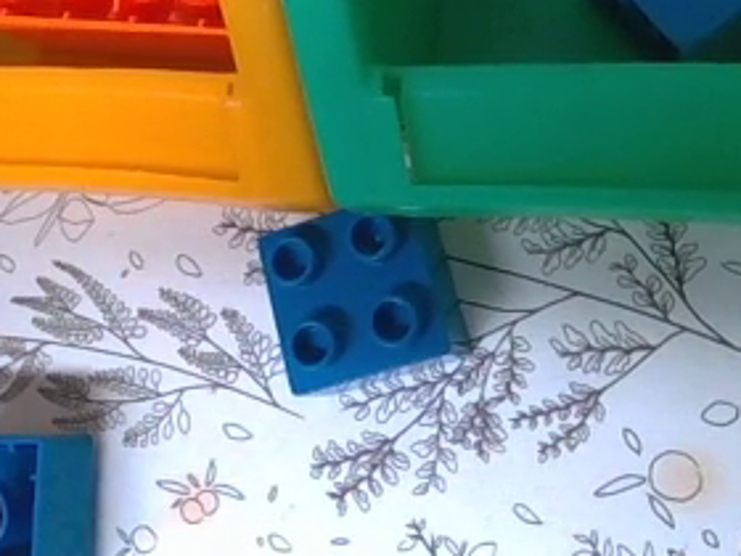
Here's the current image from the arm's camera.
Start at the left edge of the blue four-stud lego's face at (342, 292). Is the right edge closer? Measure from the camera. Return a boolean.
true
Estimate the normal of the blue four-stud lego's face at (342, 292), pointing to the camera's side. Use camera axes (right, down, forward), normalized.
x=-0.29, y=-0.08, z=-0.95
